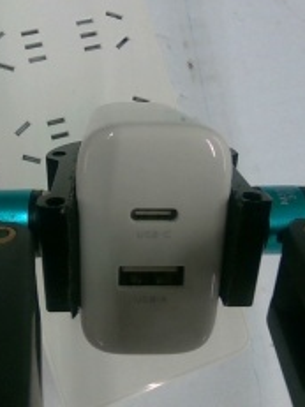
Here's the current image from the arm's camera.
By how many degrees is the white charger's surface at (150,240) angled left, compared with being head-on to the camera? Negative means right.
-7
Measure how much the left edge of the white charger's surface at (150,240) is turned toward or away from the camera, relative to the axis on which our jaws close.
0 degrees
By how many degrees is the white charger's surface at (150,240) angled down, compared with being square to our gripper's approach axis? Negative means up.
-3
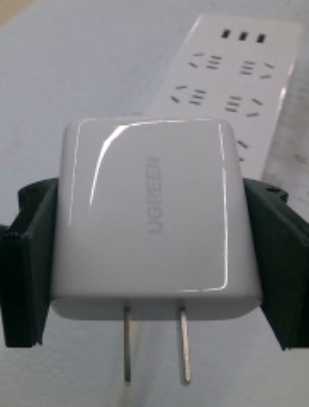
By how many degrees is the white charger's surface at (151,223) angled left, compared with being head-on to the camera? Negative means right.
-4
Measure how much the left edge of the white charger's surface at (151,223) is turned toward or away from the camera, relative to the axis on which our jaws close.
away from the camera by 2 degrees
